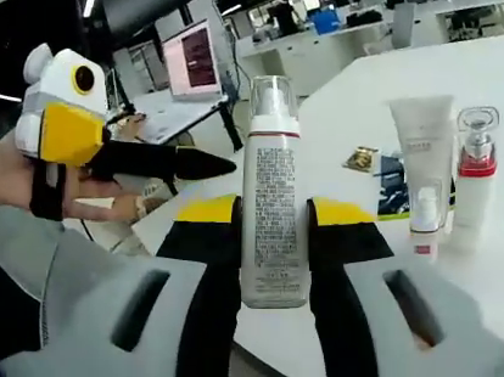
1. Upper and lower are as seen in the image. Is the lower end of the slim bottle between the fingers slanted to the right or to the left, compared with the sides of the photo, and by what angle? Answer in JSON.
{"direction": "right", "degrees": 1}
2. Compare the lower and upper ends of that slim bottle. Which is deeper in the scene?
Upper
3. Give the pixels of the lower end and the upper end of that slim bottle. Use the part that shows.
(275, 307) and (272, 77)
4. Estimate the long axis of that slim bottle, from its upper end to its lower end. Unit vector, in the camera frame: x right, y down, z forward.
(-0.03, 0.94, -0.33)
